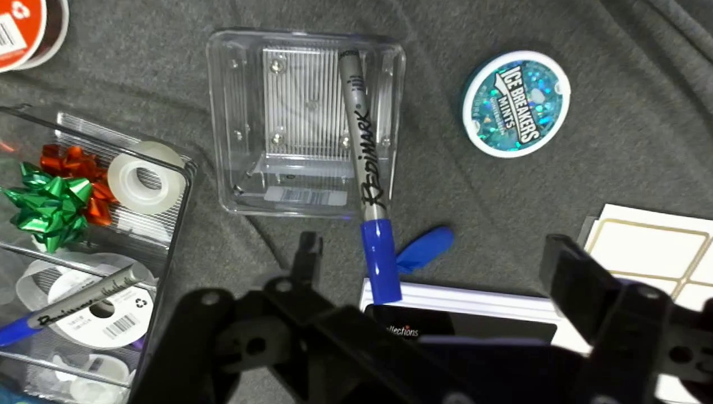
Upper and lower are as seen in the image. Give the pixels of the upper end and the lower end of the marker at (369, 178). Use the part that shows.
(349, 49) and (388, 302)
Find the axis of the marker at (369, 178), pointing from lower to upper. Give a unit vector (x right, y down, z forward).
x=-0.13, y=-0.93, z=0.36
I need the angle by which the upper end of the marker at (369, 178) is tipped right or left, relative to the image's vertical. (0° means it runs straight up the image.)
Left by 9 deg.
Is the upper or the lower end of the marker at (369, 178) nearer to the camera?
The lower end.
